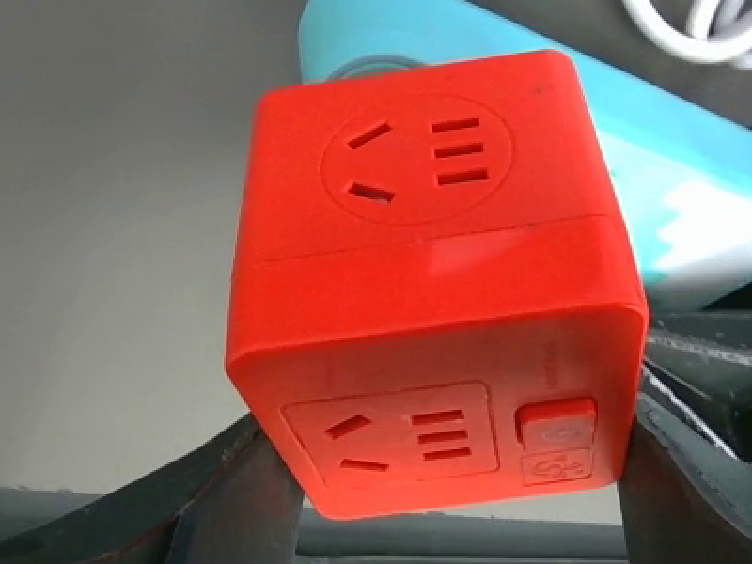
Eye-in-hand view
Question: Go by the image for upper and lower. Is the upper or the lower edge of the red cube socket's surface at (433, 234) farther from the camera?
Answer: Upper.

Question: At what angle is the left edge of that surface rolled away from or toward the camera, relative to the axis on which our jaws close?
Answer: Away by 3 degrees.

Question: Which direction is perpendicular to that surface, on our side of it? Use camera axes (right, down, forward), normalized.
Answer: (-0.16, -0.57, -0.81)

